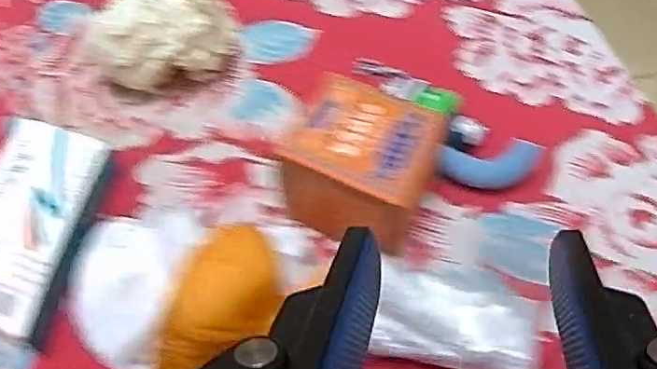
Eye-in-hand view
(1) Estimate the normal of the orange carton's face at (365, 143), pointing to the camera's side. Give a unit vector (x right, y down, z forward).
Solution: (0.02, -0.52, -0.85)
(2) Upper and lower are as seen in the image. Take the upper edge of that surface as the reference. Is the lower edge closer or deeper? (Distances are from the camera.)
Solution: closer
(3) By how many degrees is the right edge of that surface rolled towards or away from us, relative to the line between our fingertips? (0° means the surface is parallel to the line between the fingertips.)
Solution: away by 12°
